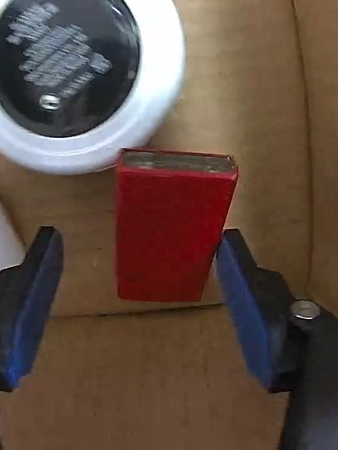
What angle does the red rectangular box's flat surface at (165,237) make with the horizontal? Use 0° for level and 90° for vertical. 18°
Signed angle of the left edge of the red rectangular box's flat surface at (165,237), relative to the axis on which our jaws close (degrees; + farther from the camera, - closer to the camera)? 4
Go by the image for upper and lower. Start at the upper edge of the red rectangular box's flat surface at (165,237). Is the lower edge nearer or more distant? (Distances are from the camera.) More distant
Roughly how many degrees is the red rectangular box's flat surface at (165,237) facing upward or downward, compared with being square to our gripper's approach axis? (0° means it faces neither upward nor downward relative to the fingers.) Down by 15°
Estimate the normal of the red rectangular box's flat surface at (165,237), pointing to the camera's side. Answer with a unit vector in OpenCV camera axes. (0.00, 0.68, -0.73)
